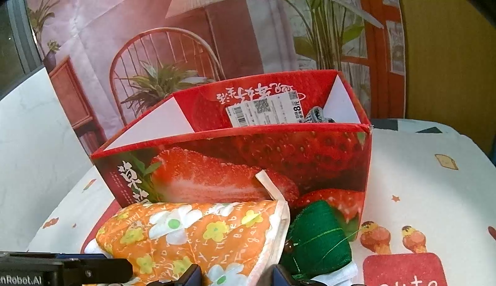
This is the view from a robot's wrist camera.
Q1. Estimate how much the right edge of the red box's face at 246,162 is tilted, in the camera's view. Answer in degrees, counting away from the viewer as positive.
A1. -18

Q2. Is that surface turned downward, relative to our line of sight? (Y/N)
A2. Y

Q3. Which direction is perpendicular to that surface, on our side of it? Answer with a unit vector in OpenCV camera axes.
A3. (-0.26, 0.47, -0.85)

